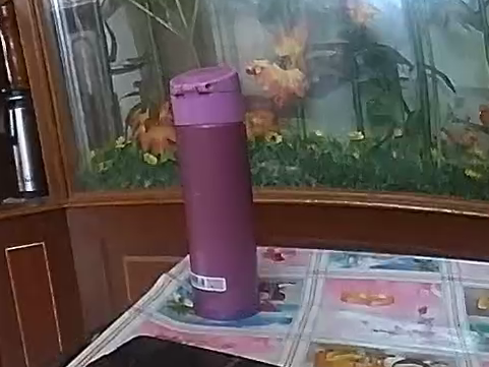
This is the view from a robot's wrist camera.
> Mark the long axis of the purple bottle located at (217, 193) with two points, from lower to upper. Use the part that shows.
(222, 320) and (205, 67)
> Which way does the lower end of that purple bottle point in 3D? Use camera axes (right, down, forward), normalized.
x=0.03, y=0.99, z=0.12
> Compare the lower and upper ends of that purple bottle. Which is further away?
lower
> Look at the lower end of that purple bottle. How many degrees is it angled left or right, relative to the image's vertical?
4 degrees right
